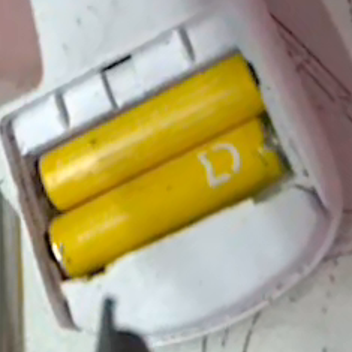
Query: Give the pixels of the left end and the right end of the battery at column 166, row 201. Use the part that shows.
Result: column 56, row 255 and column 276, row 146
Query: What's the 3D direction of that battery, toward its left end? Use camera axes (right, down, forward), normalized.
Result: [-0.89, 0.42, 0.18]
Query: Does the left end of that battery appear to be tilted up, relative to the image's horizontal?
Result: no
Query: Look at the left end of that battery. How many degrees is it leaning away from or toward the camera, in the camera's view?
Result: away from the camera by 12°
